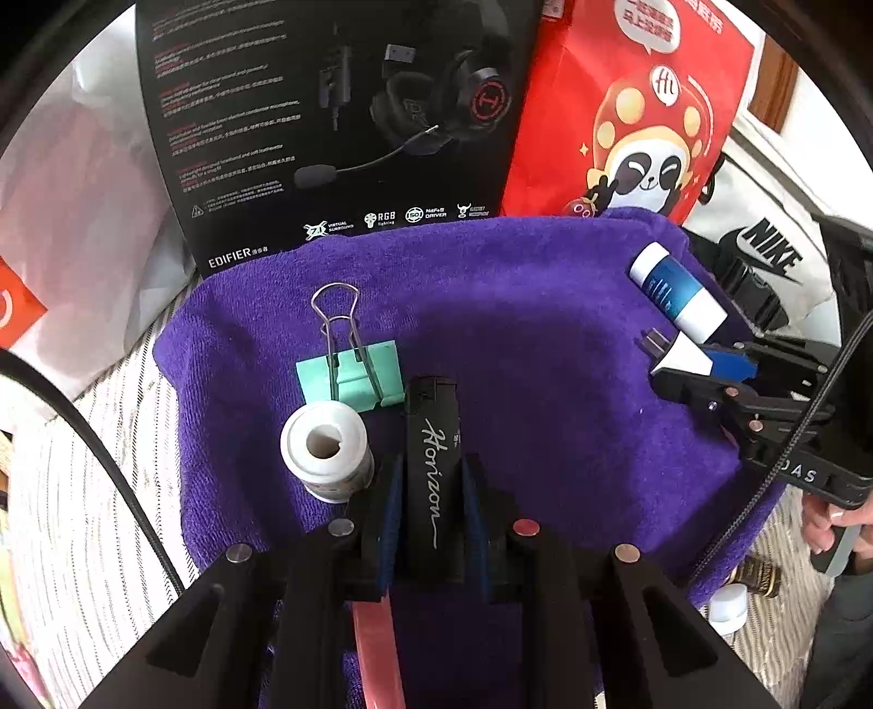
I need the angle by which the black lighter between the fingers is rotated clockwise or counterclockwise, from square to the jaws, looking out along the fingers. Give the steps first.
Ends: upper (x=432, y=376); lower (x=433, y=581)
Axis, lower to upper (right, down, forward): (-0.01, -0.85, 0.53)
Fingers: (-0.03, -0.20, 0.98)
Result: 0 deg
